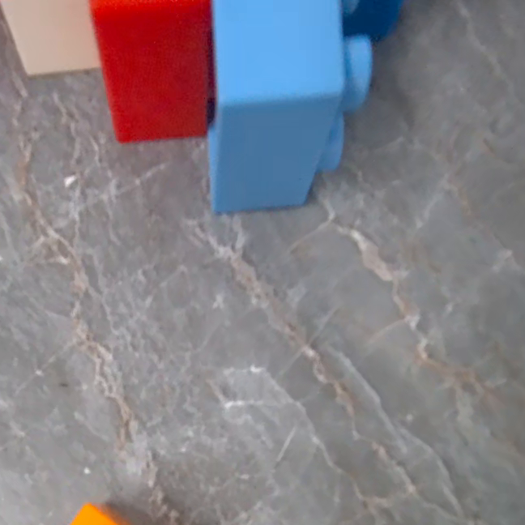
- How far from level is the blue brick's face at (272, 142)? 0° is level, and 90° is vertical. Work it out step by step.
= Normal (right, down, forward): [0.06, 0.92, -0.40]
Up: [0.10, -0.40, -0.91]
Result: 90 degrees
